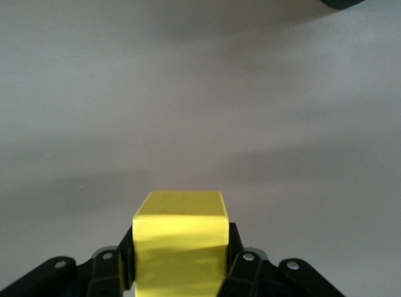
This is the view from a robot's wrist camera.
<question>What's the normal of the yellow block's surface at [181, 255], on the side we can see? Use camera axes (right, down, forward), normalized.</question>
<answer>[0.02, 0.10, -0.99]</answer>
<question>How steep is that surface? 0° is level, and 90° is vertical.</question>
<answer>8 deg.</answer>
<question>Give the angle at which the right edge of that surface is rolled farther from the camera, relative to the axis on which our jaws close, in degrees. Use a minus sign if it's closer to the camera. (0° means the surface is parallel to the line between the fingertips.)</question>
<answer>1</answer>
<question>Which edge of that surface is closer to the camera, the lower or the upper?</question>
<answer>Upper.</answer>
